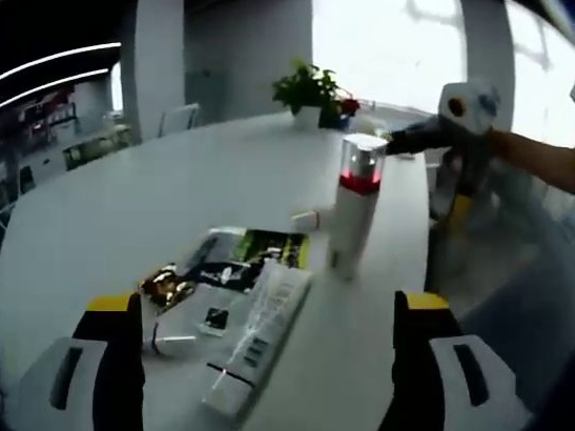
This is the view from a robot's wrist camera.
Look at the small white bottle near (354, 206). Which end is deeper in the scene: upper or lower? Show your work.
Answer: Ends: upper (367, 134); lower (334, 276)
Axis, lower to upper (right, down, forward): x=0.09, y=-0.87, z=-0.48
Result: lower
